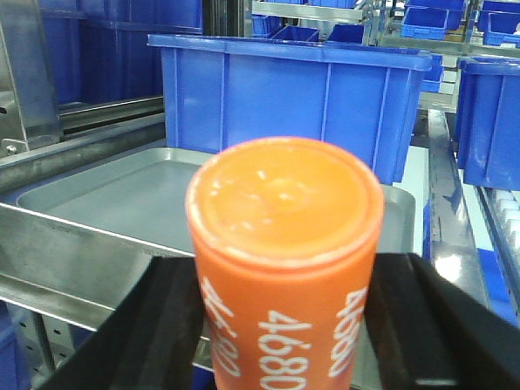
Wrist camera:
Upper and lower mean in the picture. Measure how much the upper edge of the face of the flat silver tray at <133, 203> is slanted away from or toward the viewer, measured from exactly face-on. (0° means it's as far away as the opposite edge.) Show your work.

Normal (right, down, forward): x=0.07, y=-0.92, z=-0.39
Result: 66 deg away from the viewer.

